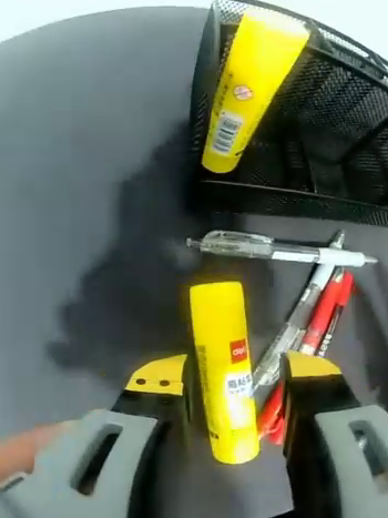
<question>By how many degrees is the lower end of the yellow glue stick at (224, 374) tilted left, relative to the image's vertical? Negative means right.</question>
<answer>-5</answer>
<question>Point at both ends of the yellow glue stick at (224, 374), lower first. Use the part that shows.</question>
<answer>(234, 463) and (217, 282)</answer>
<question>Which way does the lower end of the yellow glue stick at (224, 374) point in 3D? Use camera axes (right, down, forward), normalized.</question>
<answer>[0.04, 0.98, -0.17]</answer>
